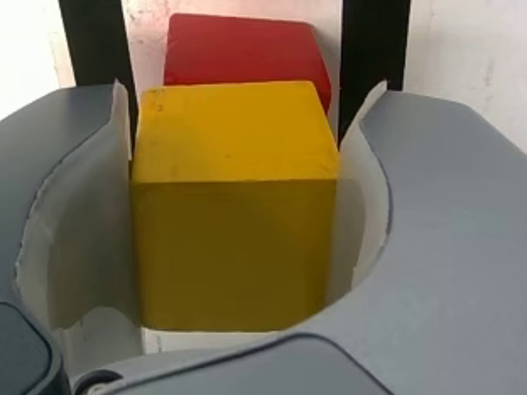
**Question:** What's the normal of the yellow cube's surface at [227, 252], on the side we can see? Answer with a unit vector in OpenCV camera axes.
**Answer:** x=0.05, y=0.48, z=-0.87

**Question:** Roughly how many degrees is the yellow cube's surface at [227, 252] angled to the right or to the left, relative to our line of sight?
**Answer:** 0°

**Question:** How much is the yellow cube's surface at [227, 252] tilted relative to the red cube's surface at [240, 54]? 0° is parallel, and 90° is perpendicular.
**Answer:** 78°

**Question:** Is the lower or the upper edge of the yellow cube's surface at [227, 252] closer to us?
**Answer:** upper

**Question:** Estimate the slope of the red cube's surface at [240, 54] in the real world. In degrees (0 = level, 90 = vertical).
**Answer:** 88°

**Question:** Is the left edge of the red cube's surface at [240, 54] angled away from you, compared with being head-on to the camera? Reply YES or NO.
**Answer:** NO

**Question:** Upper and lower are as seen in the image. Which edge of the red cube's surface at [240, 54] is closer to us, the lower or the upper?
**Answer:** lower

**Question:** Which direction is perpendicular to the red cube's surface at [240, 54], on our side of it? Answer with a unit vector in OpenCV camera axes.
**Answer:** x=0.12, y=-0.76, z=-0.64

